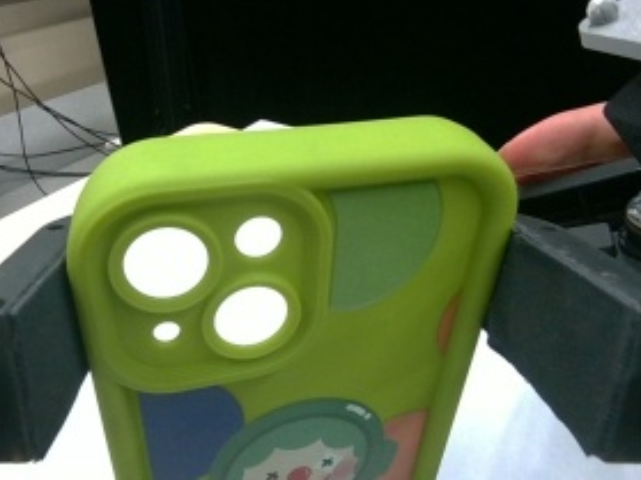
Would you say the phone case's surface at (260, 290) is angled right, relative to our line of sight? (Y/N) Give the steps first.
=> Normal (right, down, forward): x=0.29, y=0.46, z=-0.84
Result: Y
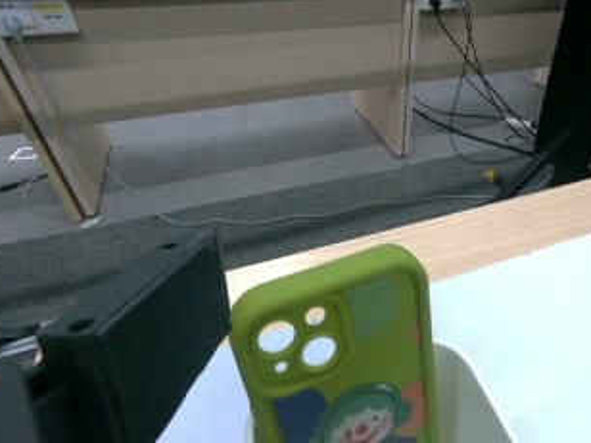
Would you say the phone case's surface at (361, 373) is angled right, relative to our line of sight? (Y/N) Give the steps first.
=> Normal (right, down, forward): x=0.20, y=0.36, z=-0.91
Result: Y
